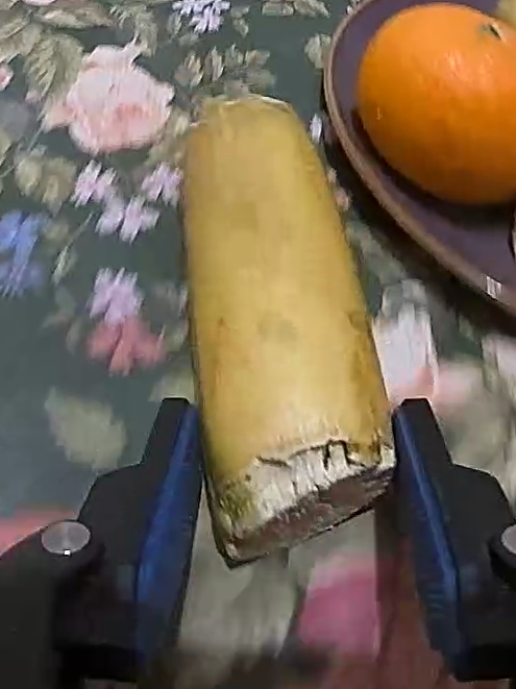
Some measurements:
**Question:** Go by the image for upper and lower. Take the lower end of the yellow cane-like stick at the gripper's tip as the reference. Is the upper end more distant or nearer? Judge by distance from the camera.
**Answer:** More distant.

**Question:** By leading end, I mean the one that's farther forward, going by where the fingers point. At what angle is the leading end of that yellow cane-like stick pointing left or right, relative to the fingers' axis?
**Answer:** Left by 12°.

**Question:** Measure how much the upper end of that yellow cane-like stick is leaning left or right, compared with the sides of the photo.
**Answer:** Left by 11°.

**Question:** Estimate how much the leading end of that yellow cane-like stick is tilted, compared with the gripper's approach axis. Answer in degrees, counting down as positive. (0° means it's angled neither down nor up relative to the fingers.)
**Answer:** -35

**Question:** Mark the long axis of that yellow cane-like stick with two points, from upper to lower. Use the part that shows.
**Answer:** [236, 96] and [321, 553]

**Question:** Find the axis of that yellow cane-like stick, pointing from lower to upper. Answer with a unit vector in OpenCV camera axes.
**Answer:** (-0.13, -0.84, 0.53)

